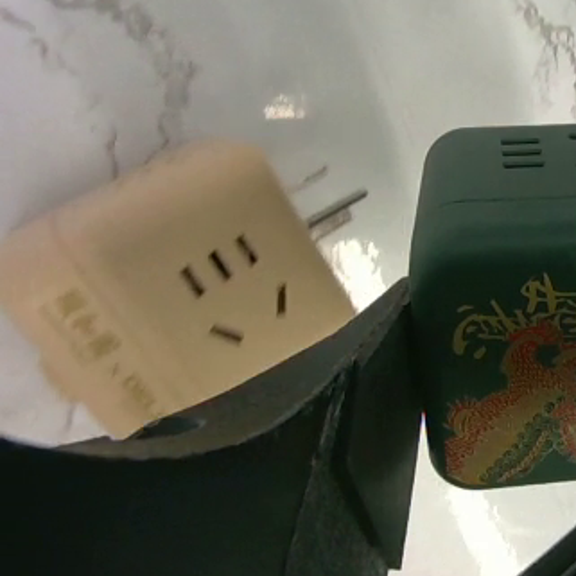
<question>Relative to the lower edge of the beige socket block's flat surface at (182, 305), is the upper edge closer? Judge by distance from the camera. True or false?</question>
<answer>true</answer>
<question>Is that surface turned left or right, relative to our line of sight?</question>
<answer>right</answer>
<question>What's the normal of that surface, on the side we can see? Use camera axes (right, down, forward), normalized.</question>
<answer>(0.31, 0.16, -0.94)</answer>
